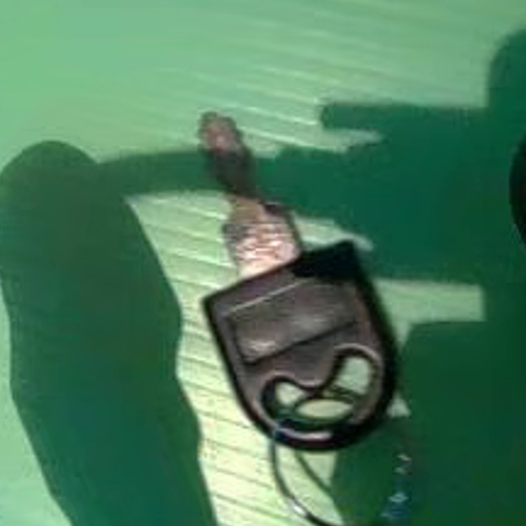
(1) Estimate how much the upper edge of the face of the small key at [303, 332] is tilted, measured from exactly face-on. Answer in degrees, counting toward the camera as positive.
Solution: -5
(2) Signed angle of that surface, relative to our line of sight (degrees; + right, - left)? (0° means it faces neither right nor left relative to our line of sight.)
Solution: -4
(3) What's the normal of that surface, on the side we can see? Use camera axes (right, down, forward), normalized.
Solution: [-0.11, -0.15, -0.98]
